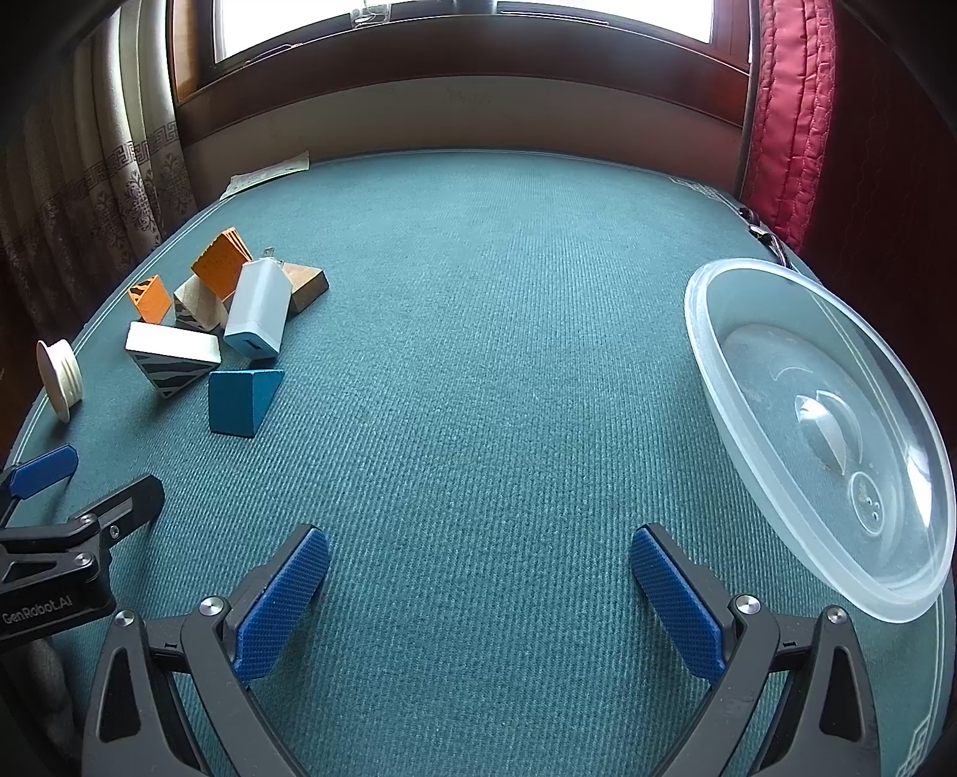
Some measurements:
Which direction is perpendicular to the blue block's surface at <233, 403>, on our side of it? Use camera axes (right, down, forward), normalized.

x=-0.06, y=0.05, z=-1.00

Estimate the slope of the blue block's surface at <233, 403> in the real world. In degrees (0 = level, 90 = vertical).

43°

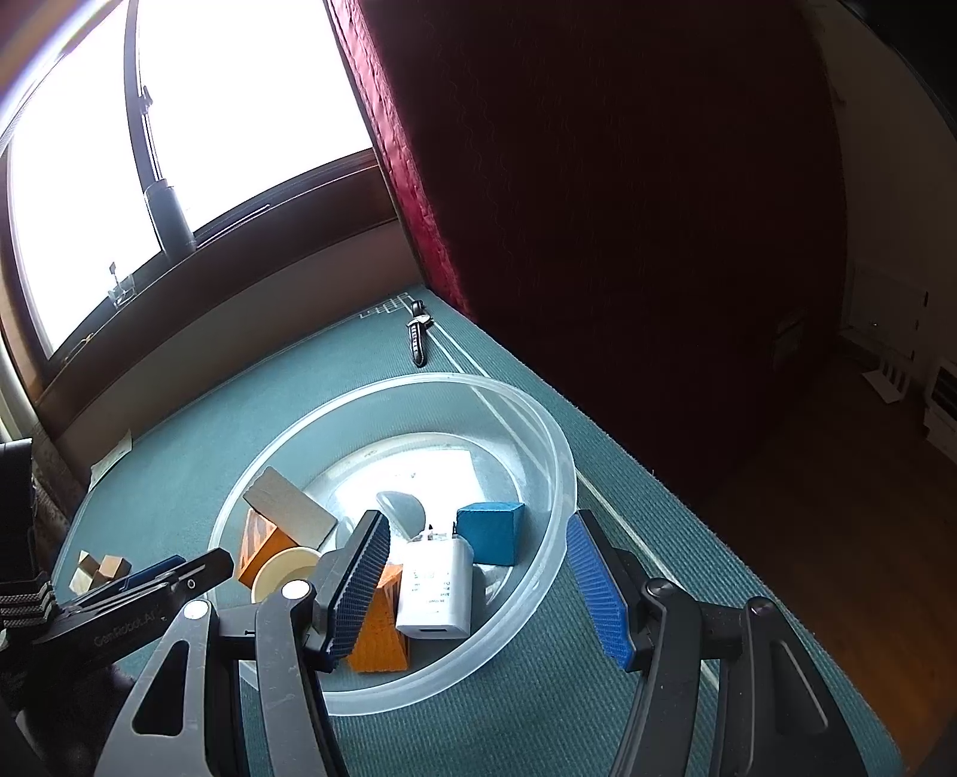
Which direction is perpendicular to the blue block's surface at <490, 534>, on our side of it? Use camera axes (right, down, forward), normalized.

x=-0.27, y=-0.27, z=-0.92

